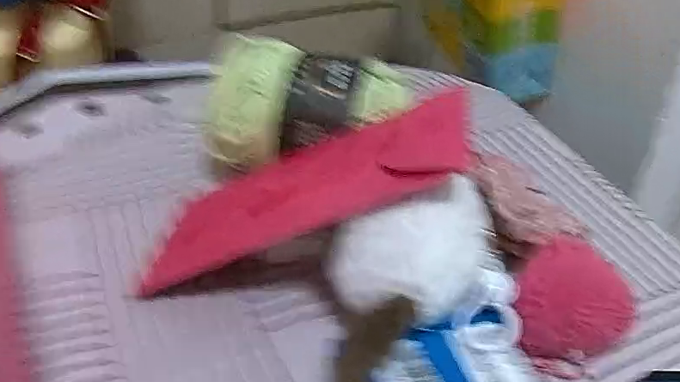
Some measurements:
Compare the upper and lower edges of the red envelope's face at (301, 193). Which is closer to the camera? Lower
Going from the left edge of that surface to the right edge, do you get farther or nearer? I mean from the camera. Nearer
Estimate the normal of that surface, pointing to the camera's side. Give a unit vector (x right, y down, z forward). x=-0.46, y=-0.78, z=-0.42
